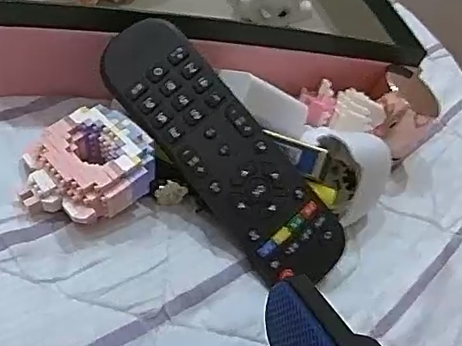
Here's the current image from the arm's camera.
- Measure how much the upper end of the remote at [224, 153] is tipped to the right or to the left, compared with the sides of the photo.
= left by 39°
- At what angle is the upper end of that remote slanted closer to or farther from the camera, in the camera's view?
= closer by 1°
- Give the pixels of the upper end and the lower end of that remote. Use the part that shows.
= [121, 31] and [320, 279]
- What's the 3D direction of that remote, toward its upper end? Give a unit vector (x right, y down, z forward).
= [-0.63, -0.77, -0.05]
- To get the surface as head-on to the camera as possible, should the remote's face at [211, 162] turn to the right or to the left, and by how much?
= turn it left by 7°
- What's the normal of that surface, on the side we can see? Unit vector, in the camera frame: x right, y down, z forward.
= [0.16, -0.07, -0.98]
